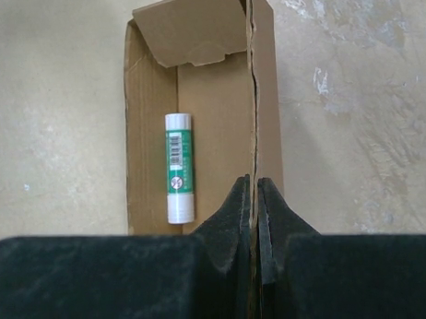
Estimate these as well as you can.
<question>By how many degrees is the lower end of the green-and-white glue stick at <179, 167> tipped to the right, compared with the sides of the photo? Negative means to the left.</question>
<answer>3</answer>
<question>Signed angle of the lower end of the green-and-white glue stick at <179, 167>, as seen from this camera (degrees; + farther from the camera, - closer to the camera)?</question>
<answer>0</answer>
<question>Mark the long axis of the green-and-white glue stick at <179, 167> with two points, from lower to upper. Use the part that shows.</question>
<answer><182, 223> and <176, 113></answer>
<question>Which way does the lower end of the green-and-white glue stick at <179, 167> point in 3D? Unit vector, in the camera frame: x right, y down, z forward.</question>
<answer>x=0.07, y=1.00, z=-0.02</answer>
